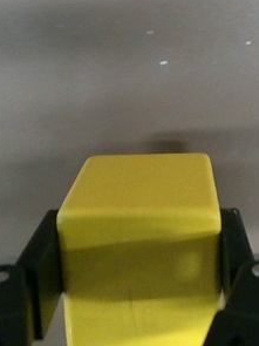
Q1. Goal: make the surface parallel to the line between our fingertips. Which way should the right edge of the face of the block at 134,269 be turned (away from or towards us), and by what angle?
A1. 0°.

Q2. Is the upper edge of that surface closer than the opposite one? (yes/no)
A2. Yes.

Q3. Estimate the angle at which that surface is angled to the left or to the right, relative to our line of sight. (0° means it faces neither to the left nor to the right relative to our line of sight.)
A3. 4° left.

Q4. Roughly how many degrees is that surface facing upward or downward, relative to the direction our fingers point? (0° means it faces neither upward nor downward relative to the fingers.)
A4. 5° down.

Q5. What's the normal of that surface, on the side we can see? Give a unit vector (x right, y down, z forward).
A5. x=-0.07, y=0.42, z=-0.91

